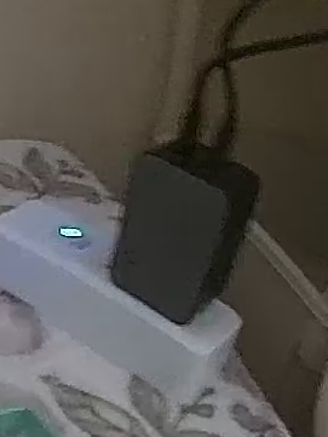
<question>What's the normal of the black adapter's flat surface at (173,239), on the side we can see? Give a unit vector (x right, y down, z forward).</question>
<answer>[-0.39, 0.30, -0.87]</answer>
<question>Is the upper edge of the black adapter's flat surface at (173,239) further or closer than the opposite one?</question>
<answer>Closer.</answer>
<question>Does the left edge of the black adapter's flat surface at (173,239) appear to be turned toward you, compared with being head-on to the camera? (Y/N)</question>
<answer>N</answer>
